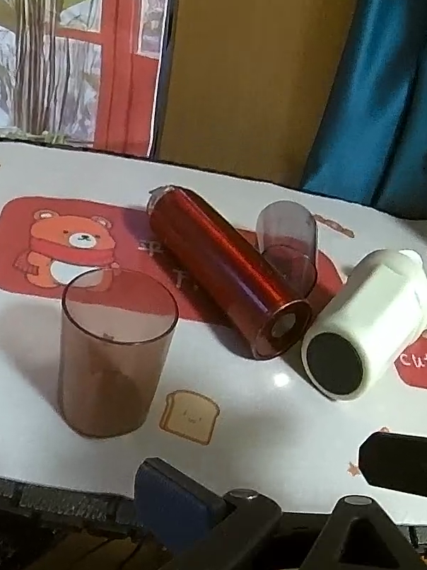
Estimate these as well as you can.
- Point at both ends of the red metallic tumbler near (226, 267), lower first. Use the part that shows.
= (290, 347) and (156, 189)
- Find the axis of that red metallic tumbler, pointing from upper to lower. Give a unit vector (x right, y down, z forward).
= x=0.52, y=0.62, z=-0.59
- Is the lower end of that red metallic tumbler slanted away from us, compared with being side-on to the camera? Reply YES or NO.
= NO
